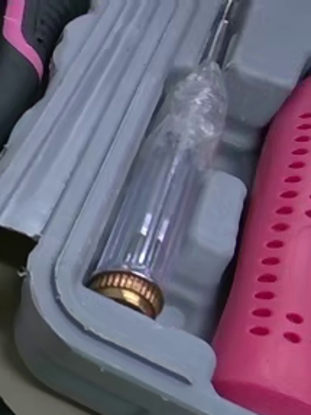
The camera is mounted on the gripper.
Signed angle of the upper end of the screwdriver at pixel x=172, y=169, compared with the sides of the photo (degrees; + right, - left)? 21
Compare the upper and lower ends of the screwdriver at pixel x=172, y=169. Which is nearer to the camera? Lower.
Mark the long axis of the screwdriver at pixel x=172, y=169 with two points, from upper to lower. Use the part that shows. x=236, y=0 and x=120, y=307
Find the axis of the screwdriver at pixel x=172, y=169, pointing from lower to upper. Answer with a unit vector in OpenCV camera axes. [0.21, -0.64, 0.74]
